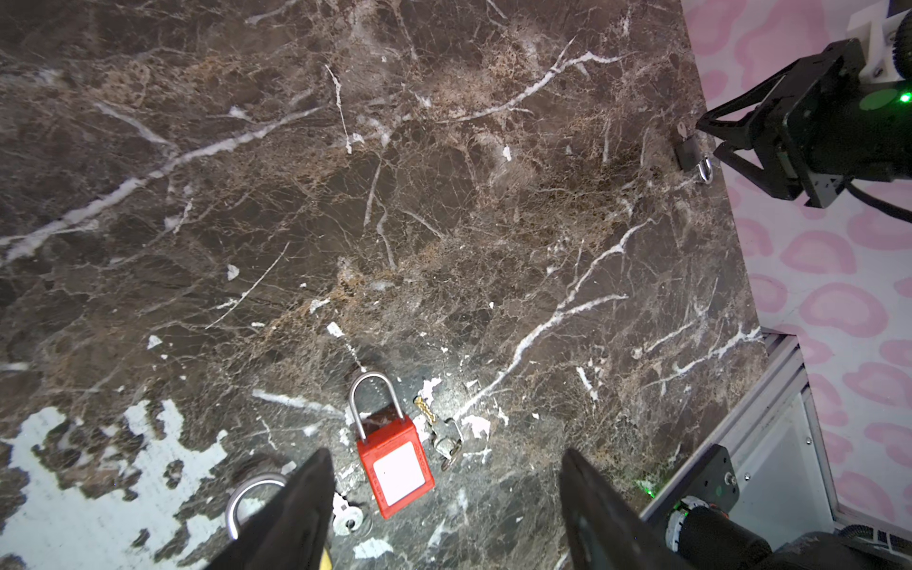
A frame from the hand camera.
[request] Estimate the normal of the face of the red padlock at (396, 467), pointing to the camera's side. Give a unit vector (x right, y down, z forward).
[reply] x=0.41, y=-0.01, z=-0.91
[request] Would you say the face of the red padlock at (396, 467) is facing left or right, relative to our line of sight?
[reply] Right.
